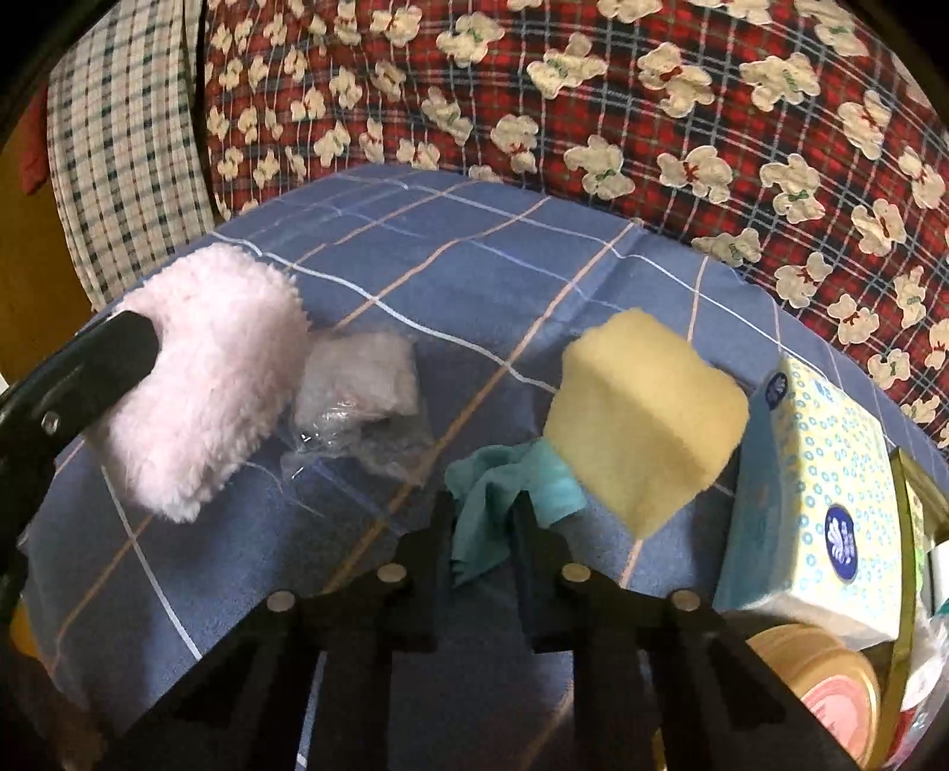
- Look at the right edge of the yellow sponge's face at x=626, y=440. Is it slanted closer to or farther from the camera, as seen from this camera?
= Closer
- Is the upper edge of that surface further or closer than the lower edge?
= Closer
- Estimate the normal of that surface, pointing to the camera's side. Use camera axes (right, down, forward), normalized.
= x=-0.75, y=0.41, z=-0.51
